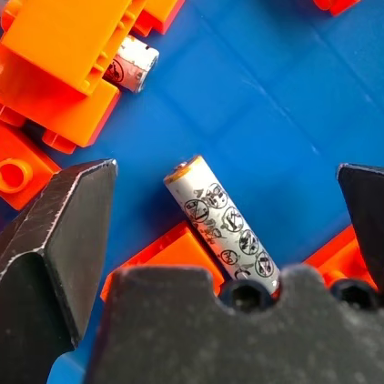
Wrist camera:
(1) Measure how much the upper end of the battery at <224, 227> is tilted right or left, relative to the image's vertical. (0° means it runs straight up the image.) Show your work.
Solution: Ends: upper <178, 165>; lower <273, 293>
Result: Left by 37 deg.
